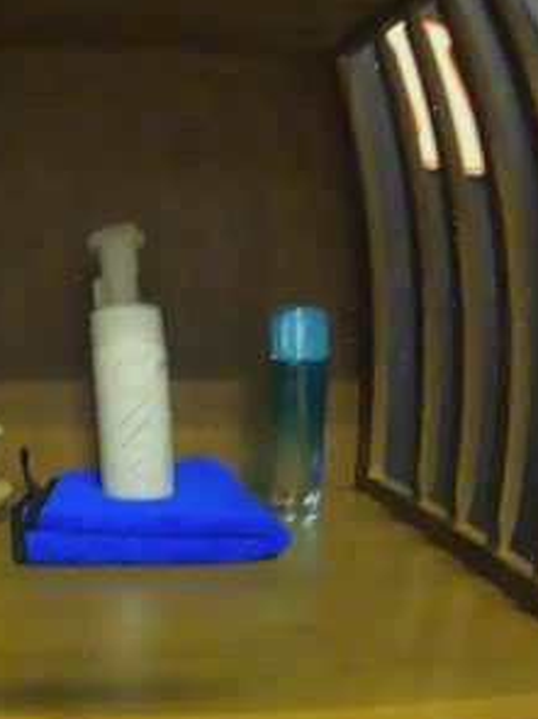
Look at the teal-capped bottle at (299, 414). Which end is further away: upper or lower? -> The lower end
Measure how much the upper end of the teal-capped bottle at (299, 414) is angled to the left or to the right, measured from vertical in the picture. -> 3 deg to the right
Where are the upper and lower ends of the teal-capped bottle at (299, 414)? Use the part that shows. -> (300, 304) and (289, 524)
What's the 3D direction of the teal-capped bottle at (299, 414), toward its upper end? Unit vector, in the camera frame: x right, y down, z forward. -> [0.04, -0.99, -0.15]
